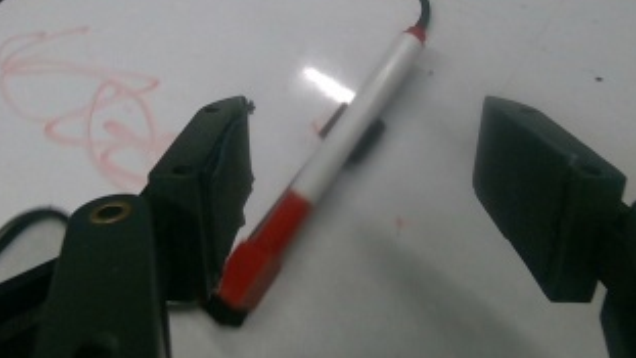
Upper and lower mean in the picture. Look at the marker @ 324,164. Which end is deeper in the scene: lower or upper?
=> The upper end
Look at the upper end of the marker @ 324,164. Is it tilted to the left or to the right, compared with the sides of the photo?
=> To the right
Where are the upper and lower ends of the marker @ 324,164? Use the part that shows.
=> 421,27 and 222,310
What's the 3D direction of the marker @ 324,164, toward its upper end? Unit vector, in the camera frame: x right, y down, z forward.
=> x=0.57, y=-0.80, z=0.19
